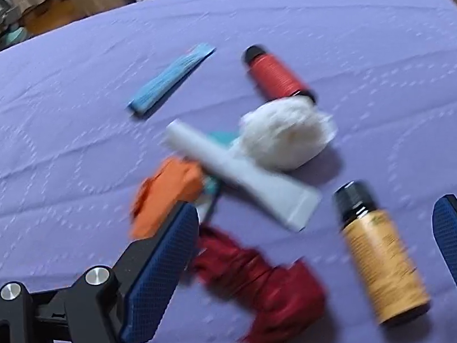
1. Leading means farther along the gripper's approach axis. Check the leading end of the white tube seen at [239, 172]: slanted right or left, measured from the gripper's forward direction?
Left.
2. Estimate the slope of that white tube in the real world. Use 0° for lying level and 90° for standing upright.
14 degrees.
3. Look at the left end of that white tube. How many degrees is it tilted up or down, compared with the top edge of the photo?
Up by 32 degrees.
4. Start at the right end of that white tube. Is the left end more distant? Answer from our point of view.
Yes.
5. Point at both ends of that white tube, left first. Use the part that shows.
[167, 125] and [312, 215]
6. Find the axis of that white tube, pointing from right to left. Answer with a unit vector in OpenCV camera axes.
x=-0.81, y=-0.50, z=0.30
